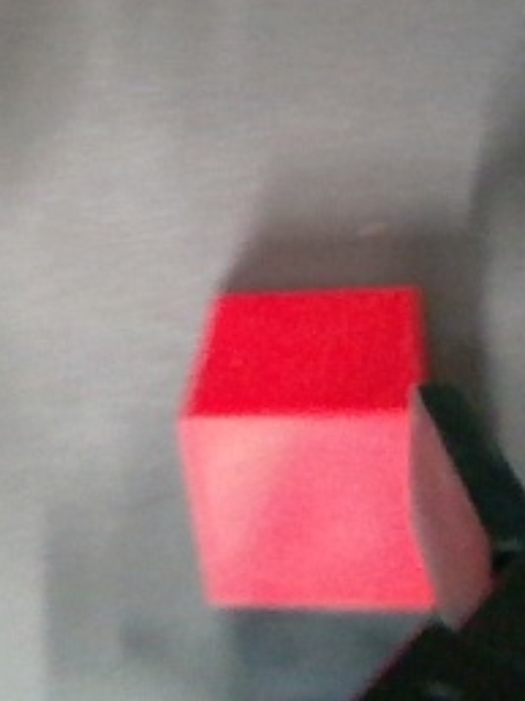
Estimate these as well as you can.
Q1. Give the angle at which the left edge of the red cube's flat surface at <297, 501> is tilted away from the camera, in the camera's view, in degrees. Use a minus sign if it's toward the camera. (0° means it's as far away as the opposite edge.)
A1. 7

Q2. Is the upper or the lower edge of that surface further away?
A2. lower

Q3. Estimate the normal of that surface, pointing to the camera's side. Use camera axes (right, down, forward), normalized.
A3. (-0.11, 0.51, -0.86)

